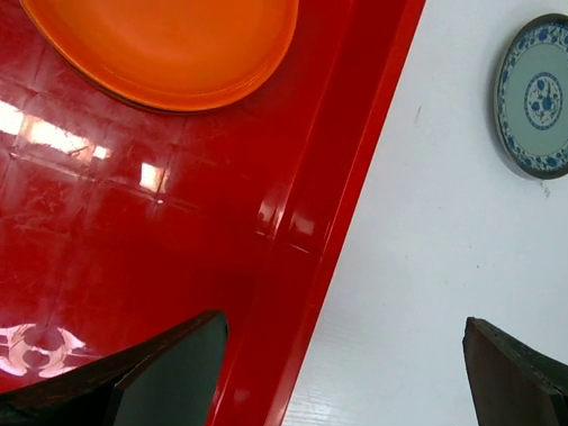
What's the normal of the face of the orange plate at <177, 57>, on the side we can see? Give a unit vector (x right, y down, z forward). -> (0.24, 0.07, -0.97)
